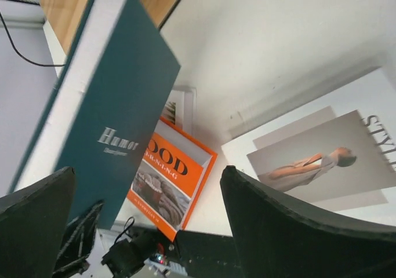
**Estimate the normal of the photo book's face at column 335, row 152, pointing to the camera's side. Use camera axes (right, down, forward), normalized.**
x=-0.57, y=0.19, z=-0.80

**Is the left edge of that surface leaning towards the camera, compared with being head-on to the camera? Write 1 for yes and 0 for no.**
0

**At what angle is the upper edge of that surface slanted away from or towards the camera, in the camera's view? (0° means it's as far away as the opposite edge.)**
towards the camera by 13 degrees

